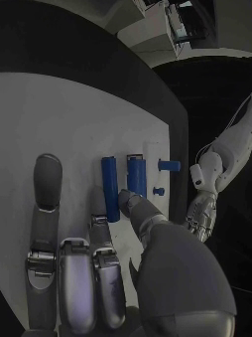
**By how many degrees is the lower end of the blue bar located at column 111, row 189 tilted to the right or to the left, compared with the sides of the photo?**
6° right

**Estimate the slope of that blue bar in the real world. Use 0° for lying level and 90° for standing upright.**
1°

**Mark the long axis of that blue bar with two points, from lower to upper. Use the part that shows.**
column 114, row 222 and column 107, row 157

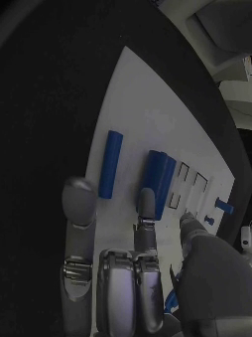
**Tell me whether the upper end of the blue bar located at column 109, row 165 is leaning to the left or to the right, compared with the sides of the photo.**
right

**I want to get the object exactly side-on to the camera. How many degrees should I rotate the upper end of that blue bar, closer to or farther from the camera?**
turn it 1° farther from the camera

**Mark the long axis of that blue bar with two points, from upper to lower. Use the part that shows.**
column 116, row 131 and column 103, row 198

